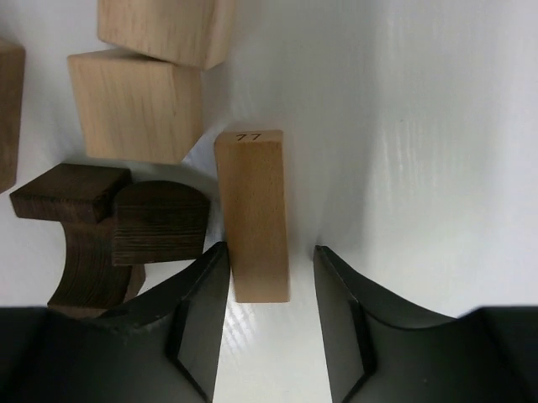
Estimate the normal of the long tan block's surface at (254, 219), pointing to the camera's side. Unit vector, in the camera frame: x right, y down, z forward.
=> x=-0.06, y=0.45, z=-0.89
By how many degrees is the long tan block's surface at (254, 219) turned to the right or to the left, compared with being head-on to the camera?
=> left by 7 degrees
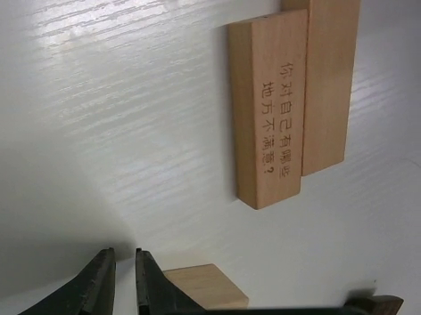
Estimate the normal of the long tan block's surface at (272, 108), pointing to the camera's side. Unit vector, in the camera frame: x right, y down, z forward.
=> x=0.51, y=0.28, z=-0.81
